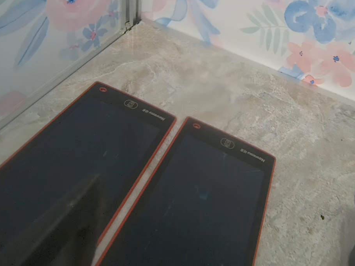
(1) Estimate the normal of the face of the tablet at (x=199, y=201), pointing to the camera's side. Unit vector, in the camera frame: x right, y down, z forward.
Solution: x=0.07, y=-0.60, z=-0.80
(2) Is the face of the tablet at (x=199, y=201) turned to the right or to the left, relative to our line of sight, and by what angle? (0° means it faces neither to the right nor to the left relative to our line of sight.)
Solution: 8° right
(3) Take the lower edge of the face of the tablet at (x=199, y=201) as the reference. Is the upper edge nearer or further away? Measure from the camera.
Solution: further away
